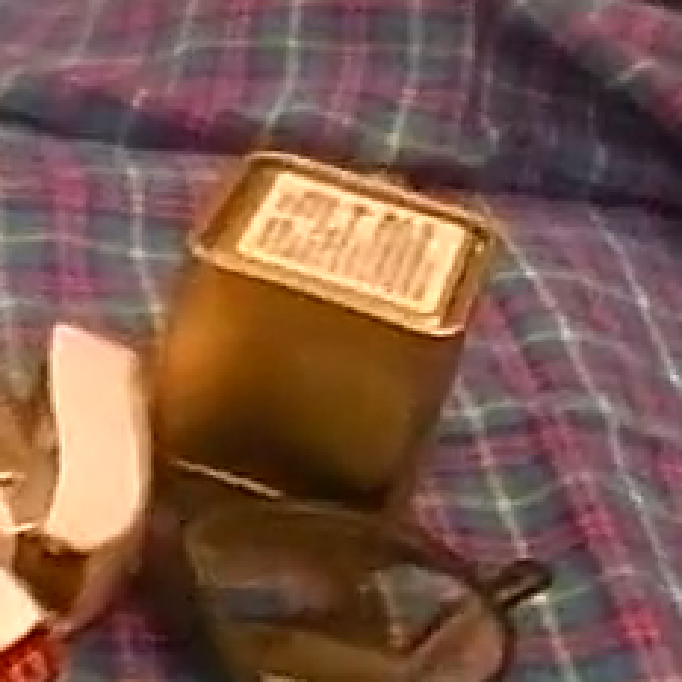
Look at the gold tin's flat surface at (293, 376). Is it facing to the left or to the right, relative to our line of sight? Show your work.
Normal (right, down, forward): (-0.17, 0.45, -0.88)
Result: left

